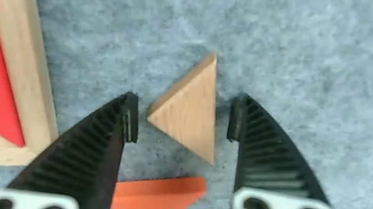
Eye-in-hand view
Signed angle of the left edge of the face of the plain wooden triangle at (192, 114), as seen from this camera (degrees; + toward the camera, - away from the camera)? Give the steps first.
Normal (right, down, forward): [0.10, 0.64, -0.76]
Result: 9
